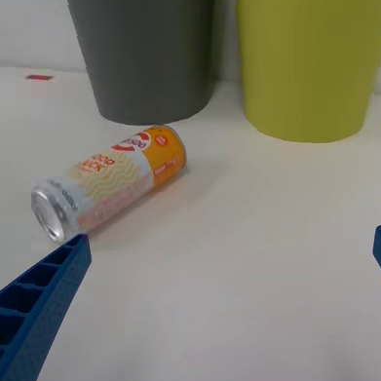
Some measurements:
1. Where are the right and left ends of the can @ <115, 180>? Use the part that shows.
<179, 138> and <42, 227>
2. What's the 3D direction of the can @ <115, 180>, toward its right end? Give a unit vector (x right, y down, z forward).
[0.63, -0.52, 0.57]
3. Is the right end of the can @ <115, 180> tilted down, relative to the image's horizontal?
nope
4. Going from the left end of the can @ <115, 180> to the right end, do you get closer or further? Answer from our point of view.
further
